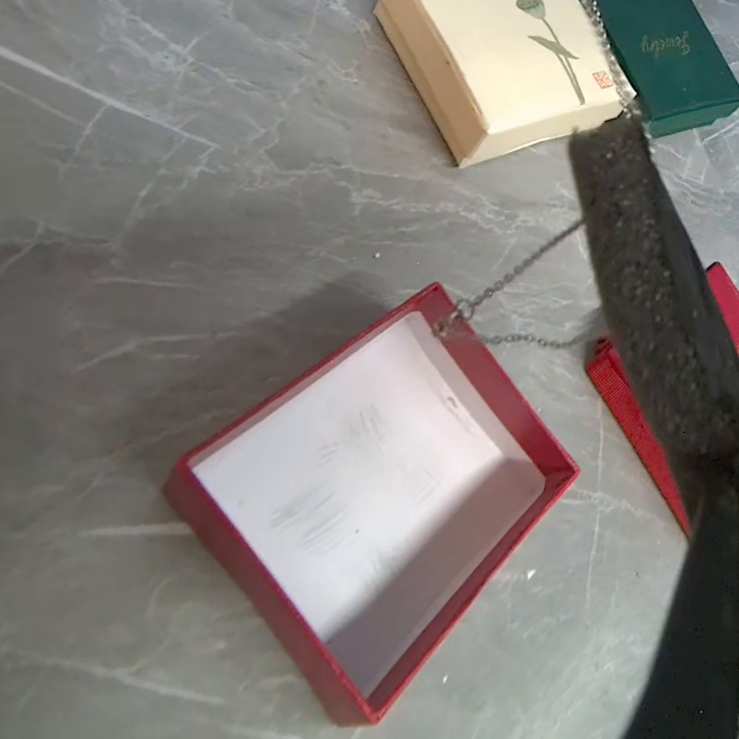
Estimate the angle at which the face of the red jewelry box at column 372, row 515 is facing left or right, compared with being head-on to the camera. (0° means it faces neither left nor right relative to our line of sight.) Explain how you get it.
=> Normal (right, down, forward): [0.25, -0.28, -0.93]
Result: 15° right
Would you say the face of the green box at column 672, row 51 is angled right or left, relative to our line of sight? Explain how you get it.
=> Normal (right, down, forward): [0.26, -0.30, -0.92]
Result: Right
